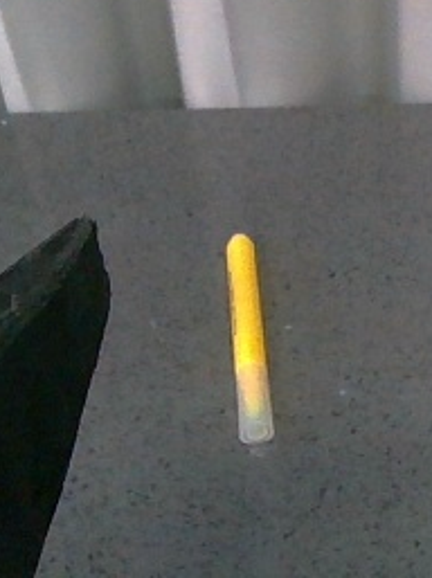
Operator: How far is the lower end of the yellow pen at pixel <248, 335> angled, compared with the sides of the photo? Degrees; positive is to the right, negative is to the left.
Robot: 5
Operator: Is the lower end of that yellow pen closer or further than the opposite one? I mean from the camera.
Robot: closer
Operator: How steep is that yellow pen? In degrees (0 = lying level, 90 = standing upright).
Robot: 5°
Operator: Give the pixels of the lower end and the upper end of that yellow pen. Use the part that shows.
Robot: <257, 443> and <239, 234>
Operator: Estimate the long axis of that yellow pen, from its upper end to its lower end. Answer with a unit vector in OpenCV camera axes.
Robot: (0.05, 0.72, -0.69)
